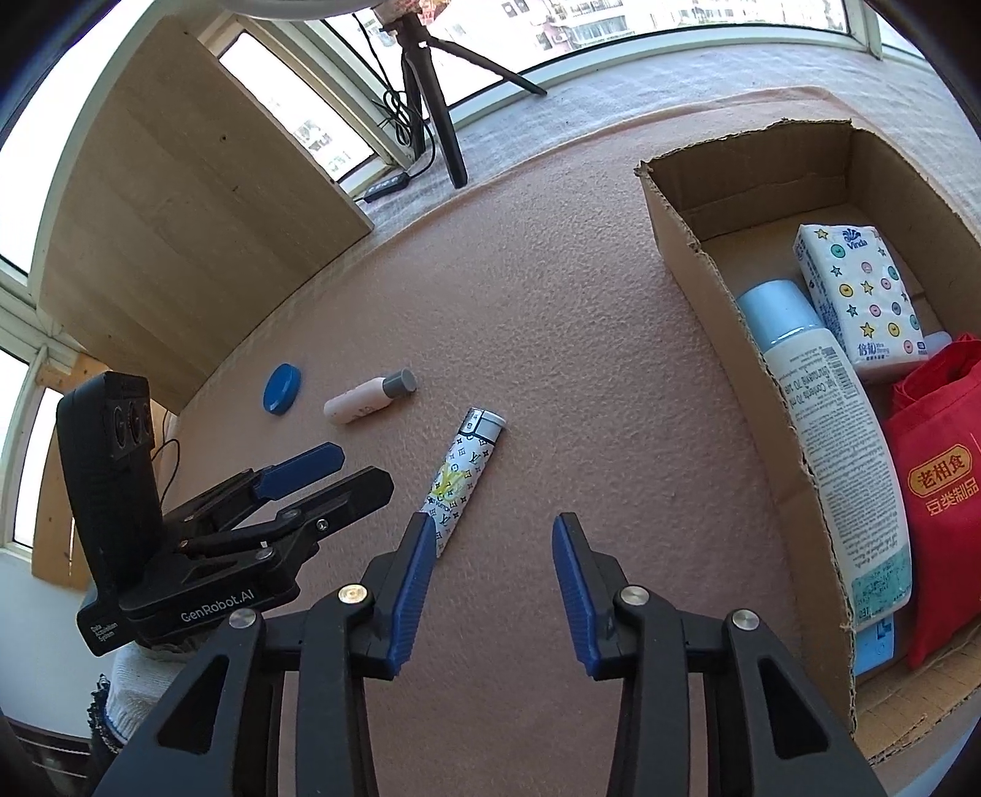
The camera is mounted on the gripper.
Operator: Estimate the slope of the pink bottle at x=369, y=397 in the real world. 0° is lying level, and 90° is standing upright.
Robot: 4 deg
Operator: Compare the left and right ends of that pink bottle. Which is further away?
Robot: left
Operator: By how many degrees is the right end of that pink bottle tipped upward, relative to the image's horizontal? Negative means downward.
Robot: 23
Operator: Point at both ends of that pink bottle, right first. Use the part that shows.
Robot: x=414, y=378 and x=325, y=416
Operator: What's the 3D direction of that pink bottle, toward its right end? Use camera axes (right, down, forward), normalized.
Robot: (0.91, -0.31, -0.29)
